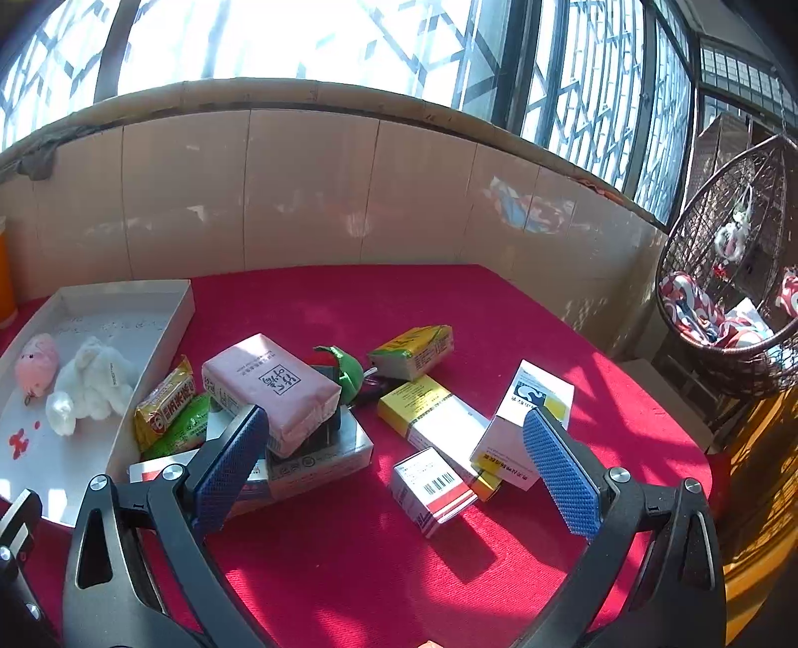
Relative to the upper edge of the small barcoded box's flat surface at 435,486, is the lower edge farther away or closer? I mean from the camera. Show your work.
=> Normal (right, down, forward): [0.14, -0.84, -0.53]
Result: Closer
